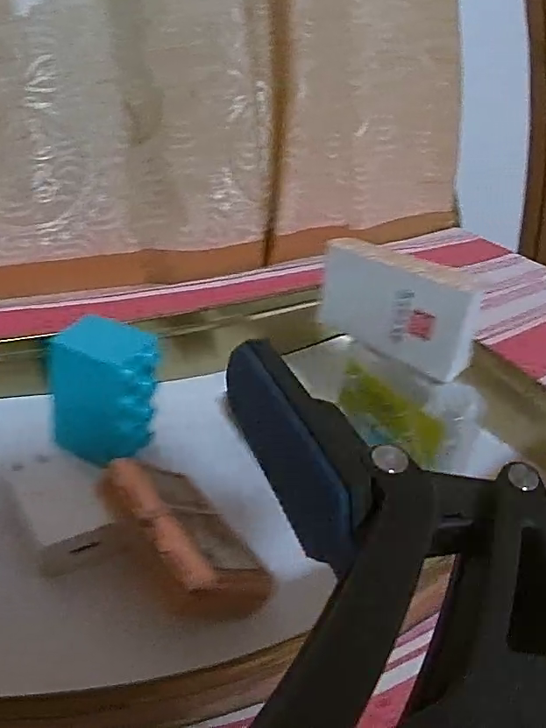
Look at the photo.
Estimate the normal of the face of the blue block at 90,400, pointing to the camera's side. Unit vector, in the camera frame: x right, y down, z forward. [-0.26, 0.47, -0.84]
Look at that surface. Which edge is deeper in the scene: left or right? The left edge
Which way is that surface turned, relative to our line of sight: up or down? Down
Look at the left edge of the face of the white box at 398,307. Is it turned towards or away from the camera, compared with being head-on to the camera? Away from the camera
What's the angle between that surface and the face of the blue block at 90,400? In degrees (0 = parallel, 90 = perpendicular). 25 degrees
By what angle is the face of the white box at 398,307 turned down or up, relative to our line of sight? 17 degrees down
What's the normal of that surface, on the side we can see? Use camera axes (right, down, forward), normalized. [-0.64, 0.30, -0.70]
